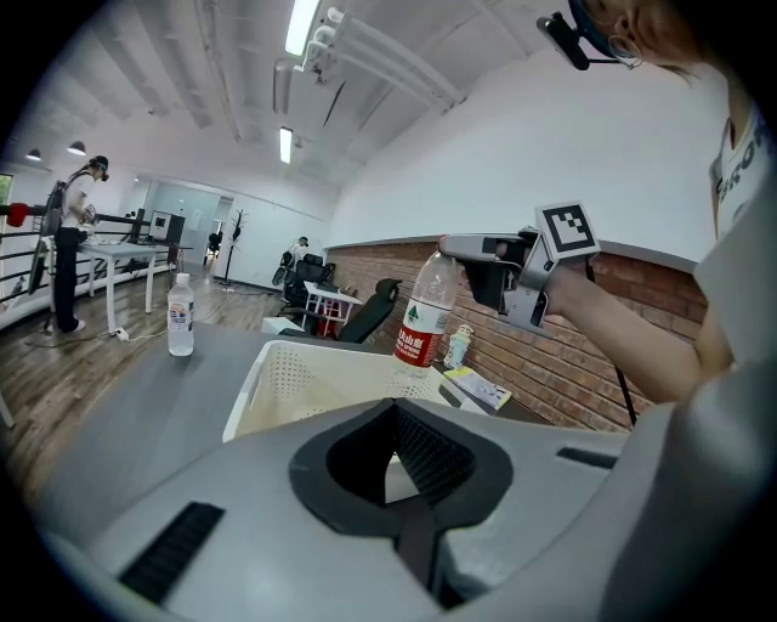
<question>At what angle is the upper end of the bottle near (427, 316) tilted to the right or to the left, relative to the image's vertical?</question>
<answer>to the right by 19°</answer>
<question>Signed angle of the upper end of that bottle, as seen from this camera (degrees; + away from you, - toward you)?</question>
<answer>-8</answer>
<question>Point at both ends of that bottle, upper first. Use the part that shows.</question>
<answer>(447, 254) and (405, 377)</answer>
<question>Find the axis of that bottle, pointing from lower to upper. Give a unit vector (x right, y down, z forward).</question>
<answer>(0.29, -0.94, -0.16)</answer>
